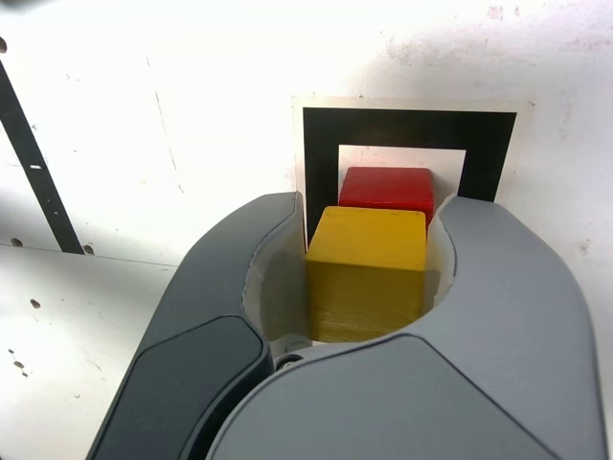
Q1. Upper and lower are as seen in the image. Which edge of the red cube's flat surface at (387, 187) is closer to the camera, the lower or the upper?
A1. Lower

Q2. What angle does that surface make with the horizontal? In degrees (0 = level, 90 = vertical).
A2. 87 degrees

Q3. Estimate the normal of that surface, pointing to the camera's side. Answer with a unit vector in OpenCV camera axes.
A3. x=-0.05, y=-0.88, z=-0.48

